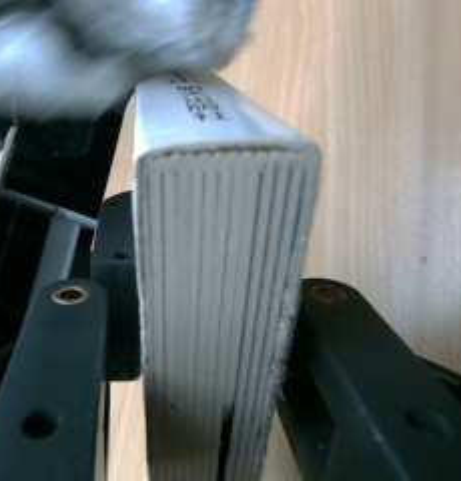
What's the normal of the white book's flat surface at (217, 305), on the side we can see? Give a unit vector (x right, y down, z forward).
x=0.14, y=0.45, z=-0.88

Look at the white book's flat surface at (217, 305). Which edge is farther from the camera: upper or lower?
the lower edge

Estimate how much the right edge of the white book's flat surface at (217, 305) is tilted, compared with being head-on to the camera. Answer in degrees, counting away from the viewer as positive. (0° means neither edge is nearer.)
8

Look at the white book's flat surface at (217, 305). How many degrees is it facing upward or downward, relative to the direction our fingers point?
downward by 9°

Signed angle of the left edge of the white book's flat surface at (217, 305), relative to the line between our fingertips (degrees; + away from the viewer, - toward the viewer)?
2

